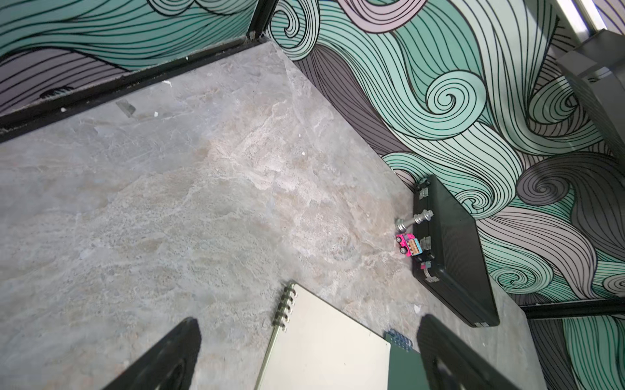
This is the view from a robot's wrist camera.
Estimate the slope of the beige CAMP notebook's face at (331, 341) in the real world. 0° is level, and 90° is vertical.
7 degrees
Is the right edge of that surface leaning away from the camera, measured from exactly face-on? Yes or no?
yes
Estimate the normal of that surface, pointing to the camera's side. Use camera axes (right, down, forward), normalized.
[0.56, -0.35, -0.75]
